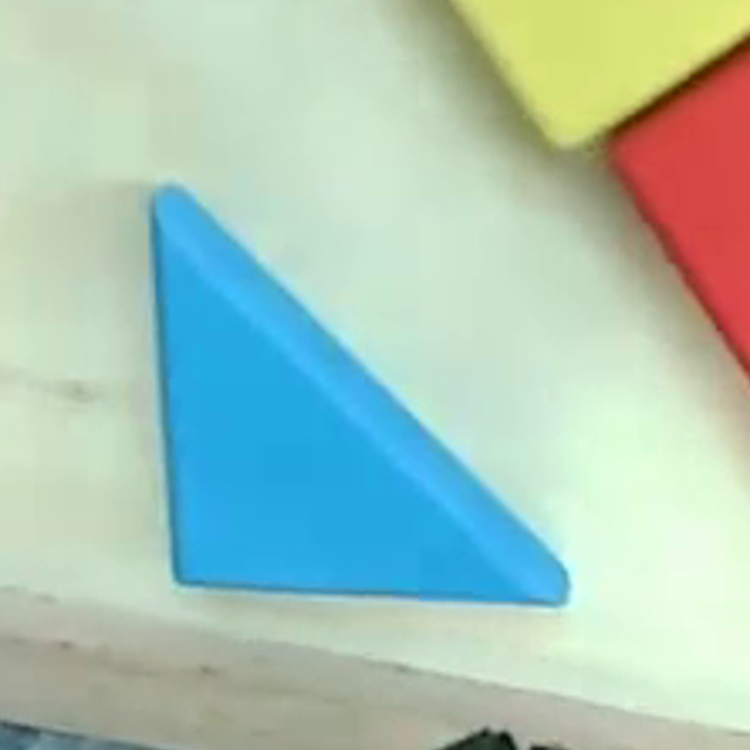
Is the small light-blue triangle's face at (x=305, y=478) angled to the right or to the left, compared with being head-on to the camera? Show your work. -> Normal (right, down, forward): [-0.18, 0.31, -0.93]
Result: Left.
